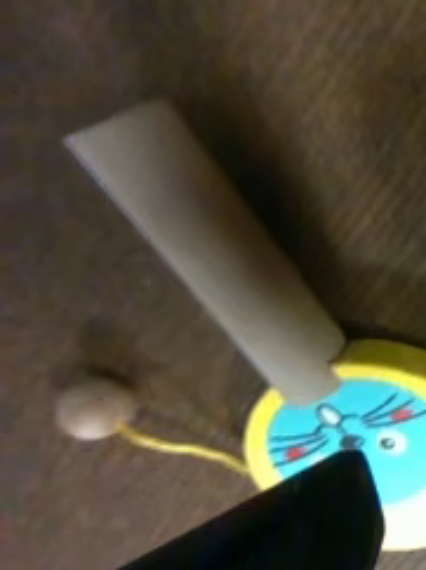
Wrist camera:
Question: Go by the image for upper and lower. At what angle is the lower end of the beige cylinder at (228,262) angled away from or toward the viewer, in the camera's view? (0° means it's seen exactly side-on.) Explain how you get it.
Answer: Ends: lower (334,388); upper (107,119)
Axis, upper to lower (right, down, forward): x=0.58, y=0.79, z=0.21
Result: 12 degrees away from the viewer.

